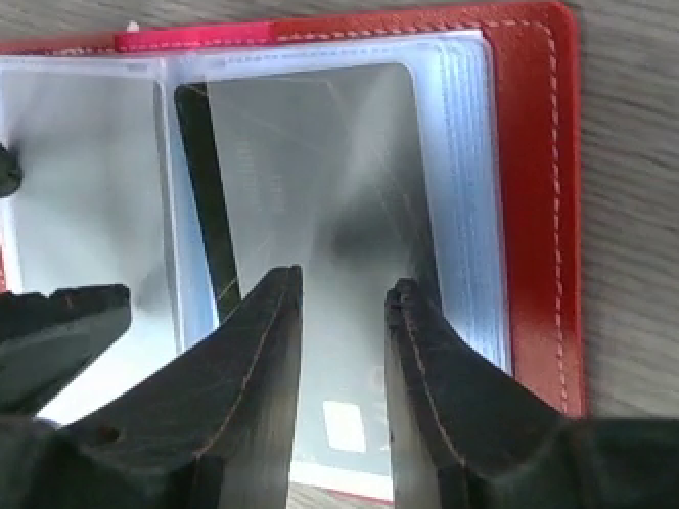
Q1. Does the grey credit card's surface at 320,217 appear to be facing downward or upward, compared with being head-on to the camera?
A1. Down.

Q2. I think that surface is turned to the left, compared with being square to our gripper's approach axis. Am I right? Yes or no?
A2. Yes.

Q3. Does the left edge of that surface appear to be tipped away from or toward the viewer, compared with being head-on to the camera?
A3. Away.

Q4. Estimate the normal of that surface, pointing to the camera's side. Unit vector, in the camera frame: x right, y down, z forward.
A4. (-0.47, 0.31, -0.83)

